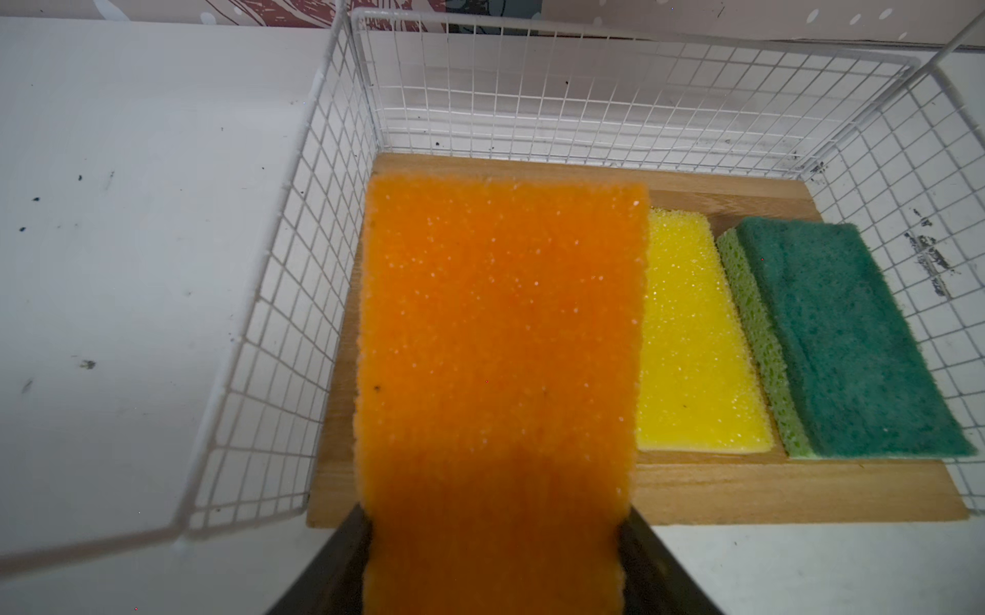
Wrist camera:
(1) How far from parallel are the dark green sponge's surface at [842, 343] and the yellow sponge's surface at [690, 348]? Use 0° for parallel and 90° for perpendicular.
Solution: 0°
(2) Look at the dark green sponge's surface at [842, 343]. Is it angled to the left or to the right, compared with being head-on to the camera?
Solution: right
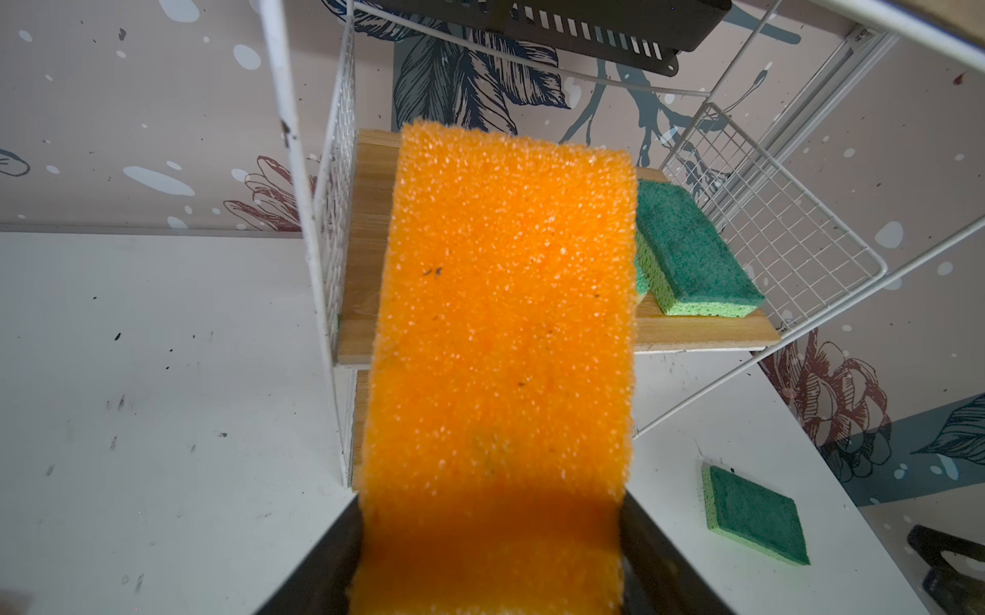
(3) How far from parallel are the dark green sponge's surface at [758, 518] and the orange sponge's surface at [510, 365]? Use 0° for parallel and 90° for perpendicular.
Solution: 30°
